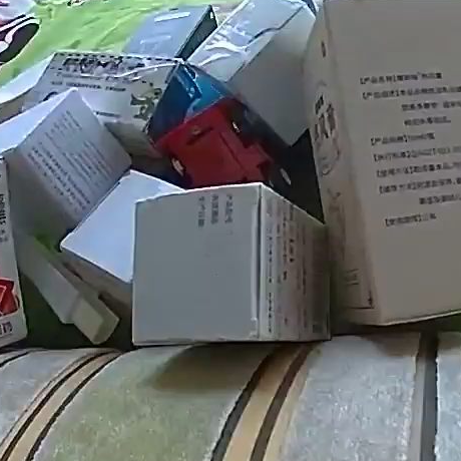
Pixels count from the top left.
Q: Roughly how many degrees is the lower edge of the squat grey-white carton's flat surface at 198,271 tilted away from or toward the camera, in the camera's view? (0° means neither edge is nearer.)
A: 5 deg toward the camera
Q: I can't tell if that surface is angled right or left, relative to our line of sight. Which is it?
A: left
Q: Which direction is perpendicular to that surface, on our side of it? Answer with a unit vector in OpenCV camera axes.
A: [-0.44, -0.14, -0.89]
